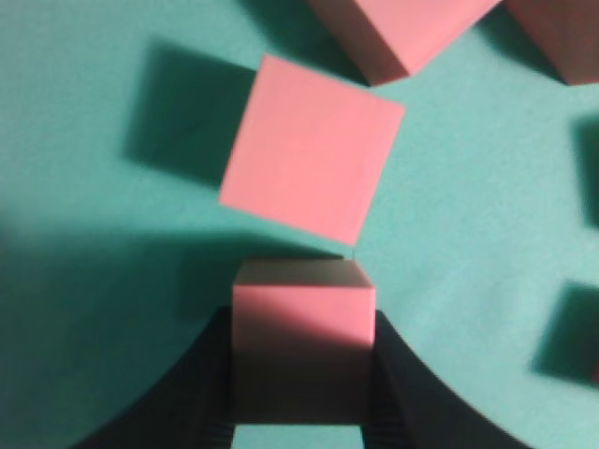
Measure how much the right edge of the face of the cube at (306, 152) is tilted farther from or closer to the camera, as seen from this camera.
7 degrees farther from the camera
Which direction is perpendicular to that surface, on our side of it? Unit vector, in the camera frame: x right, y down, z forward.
(0.10, 0.19, -0.98)
